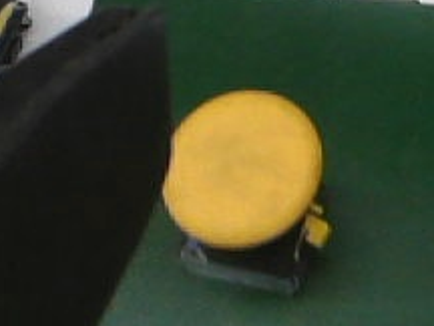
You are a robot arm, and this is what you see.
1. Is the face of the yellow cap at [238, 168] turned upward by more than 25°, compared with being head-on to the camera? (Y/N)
N
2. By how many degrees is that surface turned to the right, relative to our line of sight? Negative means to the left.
-3
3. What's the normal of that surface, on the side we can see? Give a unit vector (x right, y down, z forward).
x=-0.06, y=-0.26, z=-0.96
